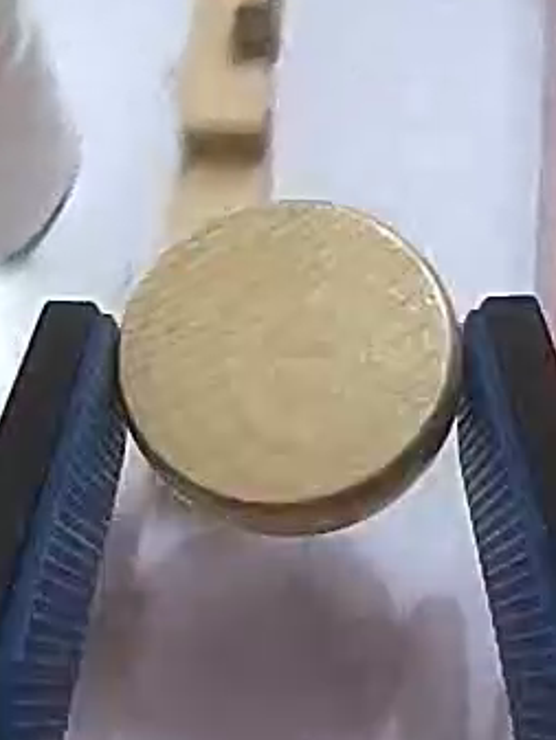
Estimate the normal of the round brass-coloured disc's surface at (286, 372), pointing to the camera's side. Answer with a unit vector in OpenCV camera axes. x=-0.08, y=-0.33, z=-0.94
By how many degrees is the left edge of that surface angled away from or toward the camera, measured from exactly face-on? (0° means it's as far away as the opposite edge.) Away by 4 degrees
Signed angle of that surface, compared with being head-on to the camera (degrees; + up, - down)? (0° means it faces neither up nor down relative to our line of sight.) 20
